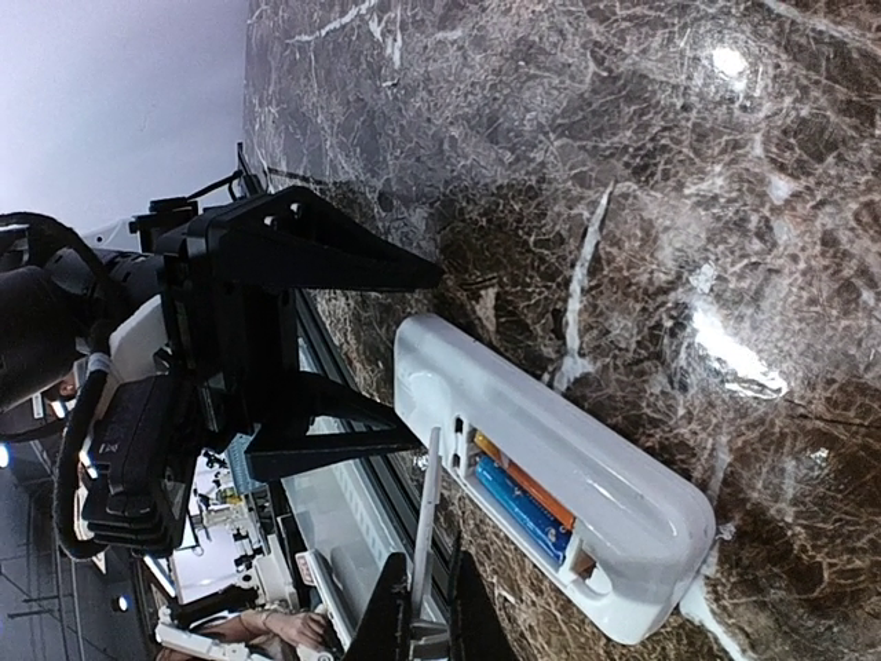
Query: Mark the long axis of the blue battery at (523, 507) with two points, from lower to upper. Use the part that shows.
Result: (569, 554) and (477, 461)
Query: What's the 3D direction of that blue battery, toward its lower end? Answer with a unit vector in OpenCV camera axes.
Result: [0.45, 0.32, -0.83]
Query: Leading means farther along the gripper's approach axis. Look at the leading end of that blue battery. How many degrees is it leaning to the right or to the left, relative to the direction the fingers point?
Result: 26 degrees to the left
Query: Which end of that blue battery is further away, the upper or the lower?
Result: the upper end
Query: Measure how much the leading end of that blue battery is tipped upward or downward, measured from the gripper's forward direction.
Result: 4 degrees downward
